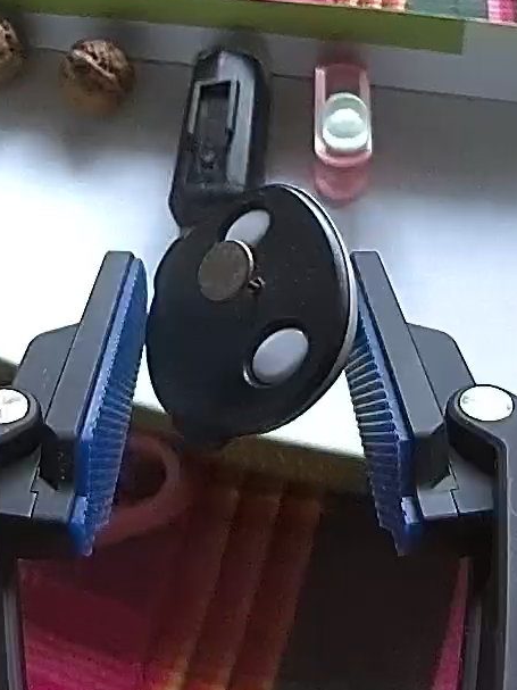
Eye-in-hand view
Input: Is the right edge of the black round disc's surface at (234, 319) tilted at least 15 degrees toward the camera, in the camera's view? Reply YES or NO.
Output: YES
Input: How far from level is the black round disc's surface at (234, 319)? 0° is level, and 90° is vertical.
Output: 28 degrees
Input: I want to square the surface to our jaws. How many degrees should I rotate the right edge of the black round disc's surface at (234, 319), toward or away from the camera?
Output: turn it 31 degrees away from the camera
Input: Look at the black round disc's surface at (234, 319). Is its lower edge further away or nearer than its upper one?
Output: nearer
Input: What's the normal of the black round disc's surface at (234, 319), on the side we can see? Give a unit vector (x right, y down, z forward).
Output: [-0.48, -0.17, -0.86]
